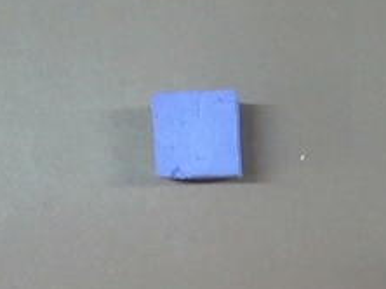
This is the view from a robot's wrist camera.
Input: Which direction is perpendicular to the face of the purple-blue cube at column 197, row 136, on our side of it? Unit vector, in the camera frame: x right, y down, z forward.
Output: [-0.11, -0.05, -0.99]
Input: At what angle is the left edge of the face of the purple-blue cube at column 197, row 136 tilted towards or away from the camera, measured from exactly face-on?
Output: Away from the camera by 6°
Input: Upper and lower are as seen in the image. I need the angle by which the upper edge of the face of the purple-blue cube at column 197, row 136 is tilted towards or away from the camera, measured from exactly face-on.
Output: Away from the camera by 3°
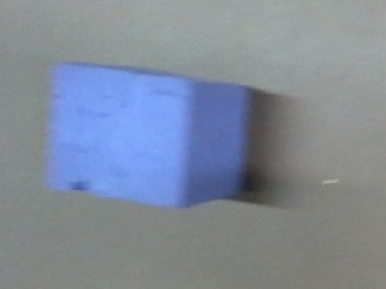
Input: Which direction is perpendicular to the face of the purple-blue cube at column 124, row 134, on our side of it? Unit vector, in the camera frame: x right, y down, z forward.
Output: [-0.48, 0.09, -0.87]
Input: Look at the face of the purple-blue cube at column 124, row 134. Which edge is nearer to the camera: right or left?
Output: The right edge
